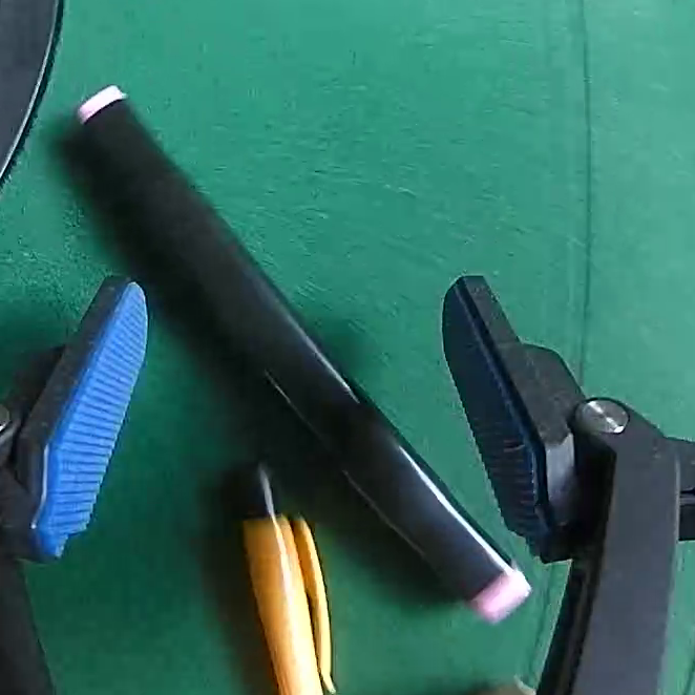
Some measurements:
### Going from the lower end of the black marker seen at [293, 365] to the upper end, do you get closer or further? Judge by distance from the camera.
further

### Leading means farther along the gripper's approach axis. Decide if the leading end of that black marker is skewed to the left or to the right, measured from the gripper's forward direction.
left

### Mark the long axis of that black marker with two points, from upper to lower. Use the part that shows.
[87, 100] and [517, 606]

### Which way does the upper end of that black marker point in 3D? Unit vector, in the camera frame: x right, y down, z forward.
x=-0.65, y=-0.76, z=0.08

